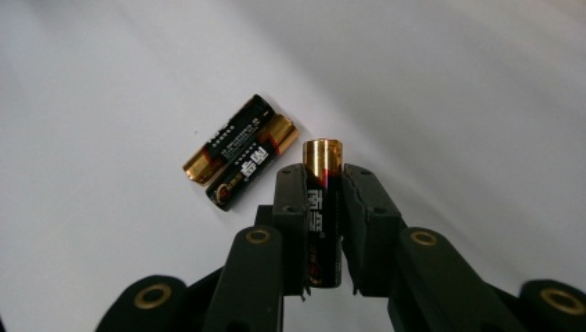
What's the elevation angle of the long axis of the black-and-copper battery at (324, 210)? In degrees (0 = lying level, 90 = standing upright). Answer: 5°
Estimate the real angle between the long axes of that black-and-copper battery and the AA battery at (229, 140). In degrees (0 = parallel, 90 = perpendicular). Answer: 45°
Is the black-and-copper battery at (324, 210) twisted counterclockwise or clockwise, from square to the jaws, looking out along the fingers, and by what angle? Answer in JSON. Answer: {"direction": "CCW", "degrees": 1}
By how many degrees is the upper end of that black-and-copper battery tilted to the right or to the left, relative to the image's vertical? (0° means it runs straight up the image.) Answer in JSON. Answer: {"direction": "left", "degrees": 1}
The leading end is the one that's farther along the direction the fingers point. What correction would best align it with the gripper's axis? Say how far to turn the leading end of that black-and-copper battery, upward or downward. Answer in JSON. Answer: {"turn": "down", "degrees": 64}
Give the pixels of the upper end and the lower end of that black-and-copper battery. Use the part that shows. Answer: (323, 138) and (326, 287)
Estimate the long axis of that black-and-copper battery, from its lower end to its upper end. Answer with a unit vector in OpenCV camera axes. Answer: (-0.01, -0.99, 0.16)
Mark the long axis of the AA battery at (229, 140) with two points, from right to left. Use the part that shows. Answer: (267, 102) and (190, 178)
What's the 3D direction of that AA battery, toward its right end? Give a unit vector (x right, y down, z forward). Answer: (0.70, -0.71, 0.04)
